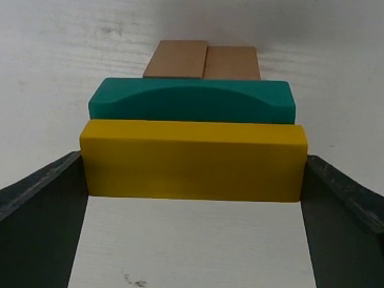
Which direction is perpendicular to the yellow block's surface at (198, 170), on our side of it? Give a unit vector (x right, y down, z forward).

[-0.08, 0.50, -0.86]

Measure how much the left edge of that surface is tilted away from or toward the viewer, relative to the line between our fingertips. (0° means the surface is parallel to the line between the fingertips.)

Away from the viewer by 2 degrees.

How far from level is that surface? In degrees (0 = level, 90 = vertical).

1 degree.

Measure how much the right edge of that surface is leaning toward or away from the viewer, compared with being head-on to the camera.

Toward the viewer by 4 degrees.

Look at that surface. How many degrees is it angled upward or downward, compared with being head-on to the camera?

Downward by 34 degrees.

